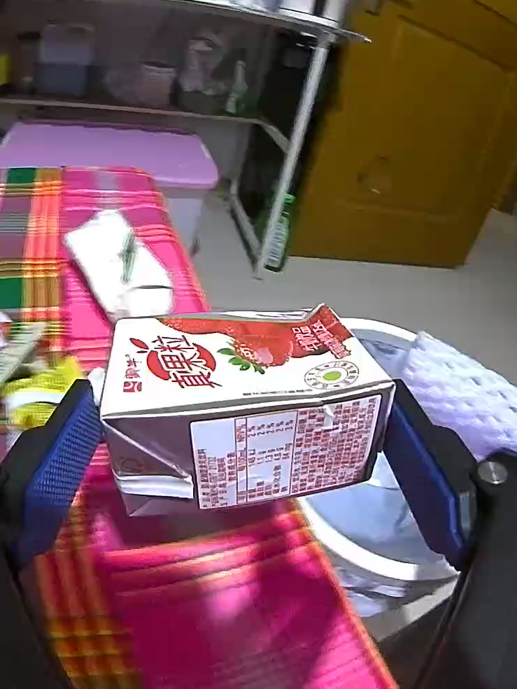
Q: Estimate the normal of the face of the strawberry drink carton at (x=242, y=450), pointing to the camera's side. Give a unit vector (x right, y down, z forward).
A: [0.17, 0.46, -0.87]
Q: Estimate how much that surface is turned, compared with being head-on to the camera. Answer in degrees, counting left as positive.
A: -10
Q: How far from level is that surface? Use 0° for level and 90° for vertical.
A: 72 degrees
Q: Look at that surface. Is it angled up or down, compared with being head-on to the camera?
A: down
